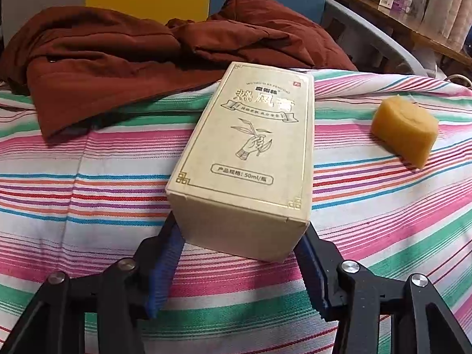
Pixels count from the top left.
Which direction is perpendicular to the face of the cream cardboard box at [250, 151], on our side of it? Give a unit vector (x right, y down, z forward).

x=0.03, y=-0.56, z=-0.83

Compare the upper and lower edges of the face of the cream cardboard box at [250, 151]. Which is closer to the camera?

Lower

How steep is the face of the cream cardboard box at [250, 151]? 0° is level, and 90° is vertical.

5°

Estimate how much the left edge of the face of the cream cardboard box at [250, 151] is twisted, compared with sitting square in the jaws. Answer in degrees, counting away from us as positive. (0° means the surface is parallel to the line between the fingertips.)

-1

